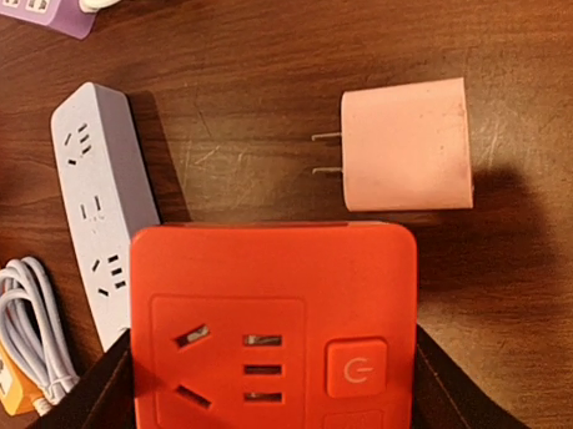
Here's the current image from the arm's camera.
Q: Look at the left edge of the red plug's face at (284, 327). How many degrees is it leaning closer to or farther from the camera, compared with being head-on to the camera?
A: 0 degrees
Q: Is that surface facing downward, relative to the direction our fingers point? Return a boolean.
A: False
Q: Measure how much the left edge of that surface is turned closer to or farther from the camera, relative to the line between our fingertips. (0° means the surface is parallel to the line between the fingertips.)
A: 2 degrees farther from the camera
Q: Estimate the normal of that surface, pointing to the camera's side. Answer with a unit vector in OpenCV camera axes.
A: [0.01, 0.01, -1.00]
